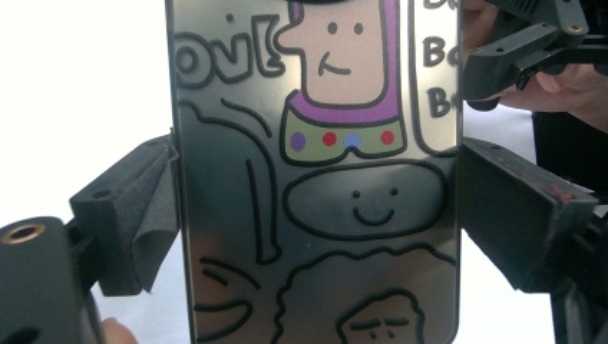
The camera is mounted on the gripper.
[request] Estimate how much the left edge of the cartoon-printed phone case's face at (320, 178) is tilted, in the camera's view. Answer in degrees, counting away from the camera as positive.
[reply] -10
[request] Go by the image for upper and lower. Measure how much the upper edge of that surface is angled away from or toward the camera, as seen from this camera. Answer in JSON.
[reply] {"direction": "toward", "degrees": 6}
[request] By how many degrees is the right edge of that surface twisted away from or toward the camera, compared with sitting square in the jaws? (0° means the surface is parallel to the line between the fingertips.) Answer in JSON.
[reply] {"direction": "away", "degrees": 7}
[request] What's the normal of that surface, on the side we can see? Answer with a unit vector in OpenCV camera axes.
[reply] x=0.12, y=0.08, z=-0.99
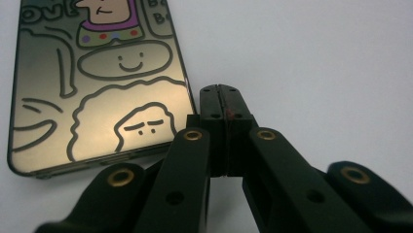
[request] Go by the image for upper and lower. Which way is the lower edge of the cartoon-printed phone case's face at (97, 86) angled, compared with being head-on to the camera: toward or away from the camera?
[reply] toward
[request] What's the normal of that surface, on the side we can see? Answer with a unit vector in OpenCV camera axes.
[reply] x=0.10, y=-0.39, z=-0.91
